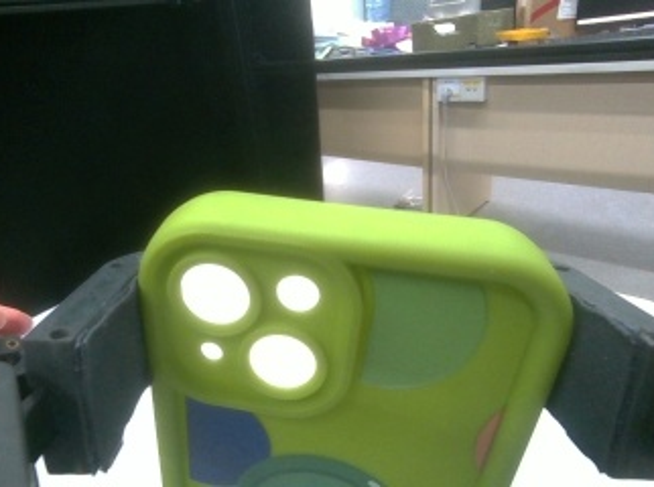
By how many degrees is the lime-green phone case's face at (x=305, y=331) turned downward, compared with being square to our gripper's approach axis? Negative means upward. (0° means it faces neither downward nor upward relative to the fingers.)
1
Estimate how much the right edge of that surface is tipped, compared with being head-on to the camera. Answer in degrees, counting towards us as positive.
6
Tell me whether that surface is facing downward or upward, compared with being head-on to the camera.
down
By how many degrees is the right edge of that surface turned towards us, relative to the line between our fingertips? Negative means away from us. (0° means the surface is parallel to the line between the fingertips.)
7
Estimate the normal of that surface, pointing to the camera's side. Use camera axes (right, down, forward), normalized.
[-0.04, 0.30, -0.95]
